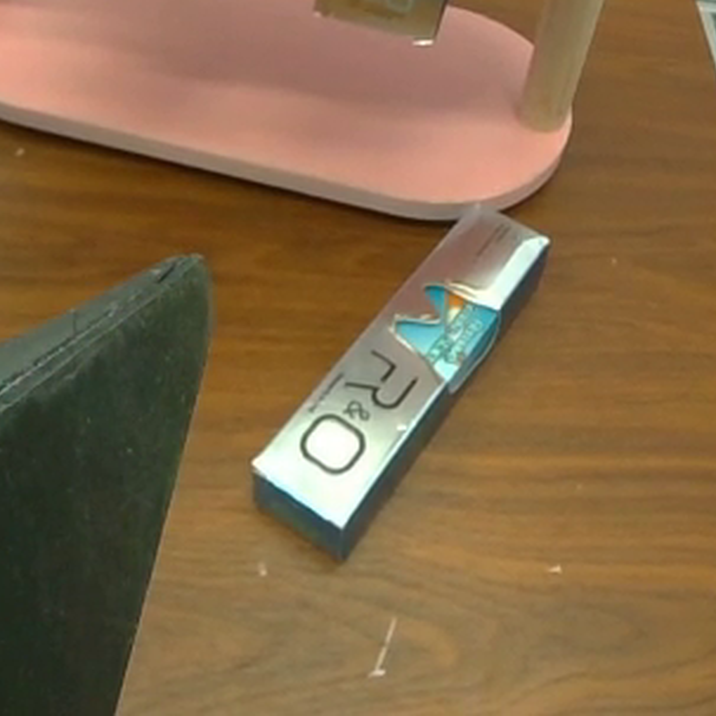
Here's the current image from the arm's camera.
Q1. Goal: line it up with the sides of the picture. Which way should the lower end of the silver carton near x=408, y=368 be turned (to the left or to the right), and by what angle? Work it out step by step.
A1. Ends: lower x=286, y=528; upper x=521, y=219
Result: Turn it 37° to the right

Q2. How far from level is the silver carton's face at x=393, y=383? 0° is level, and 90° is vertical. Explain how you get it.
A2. Normal (right, down, forward): x=0.07, y=-0.50, z=-0.87
Up: x=0.05, y=-0.51, z=-0.86
Result: 1°

